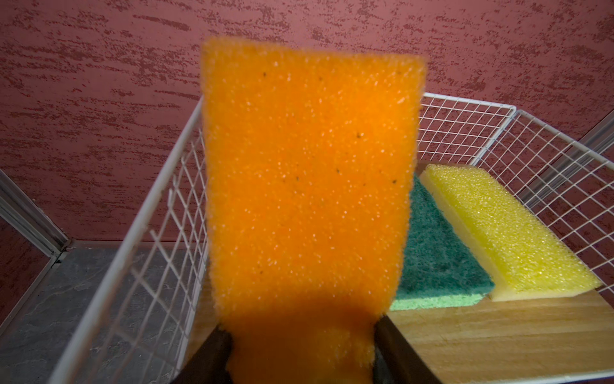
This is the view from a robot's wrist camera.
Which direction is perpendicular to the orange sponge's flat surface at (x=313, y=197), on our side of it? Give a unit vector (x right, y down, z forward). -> [0.08, 0.16, -0.98]
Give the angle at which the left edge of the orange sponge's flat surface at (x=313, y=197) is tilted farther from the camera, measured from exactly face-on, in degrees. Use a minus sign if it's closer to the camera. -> -7
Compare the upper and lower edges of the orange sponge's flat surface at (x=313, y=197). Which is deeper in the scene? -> Lower
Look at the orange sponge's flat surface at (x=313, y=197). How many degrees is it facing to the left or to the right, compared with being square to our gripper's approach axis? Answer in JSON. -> {"direction": "right", "degrees": 4}
